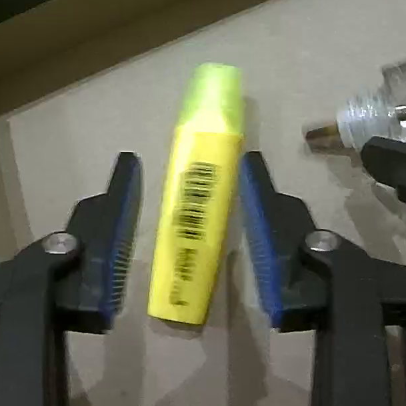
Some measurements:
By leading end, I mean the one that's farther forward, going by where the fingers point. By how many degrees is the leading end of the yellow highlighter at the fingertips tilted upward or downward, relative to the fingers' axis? 46° upward
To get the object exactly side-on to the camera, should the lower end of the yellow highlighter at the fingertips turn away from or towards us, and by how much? turn it 11° away from us
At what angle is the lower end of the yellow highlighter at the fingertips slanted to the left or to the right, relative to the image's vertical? 10° to the left
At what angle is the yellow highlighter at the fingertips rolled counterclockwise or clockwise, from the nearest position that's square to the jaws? 14° clockwise
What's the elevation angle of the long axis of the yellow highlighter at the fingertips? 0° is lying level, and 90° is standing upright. 4°
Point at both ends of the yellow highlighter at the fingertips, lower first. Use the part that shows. (175, 321) and (220, 64)
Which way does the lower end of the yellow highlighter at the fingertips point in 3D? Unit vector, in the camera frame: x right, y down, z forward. x=-0.16, y=0.97, z=-0.15
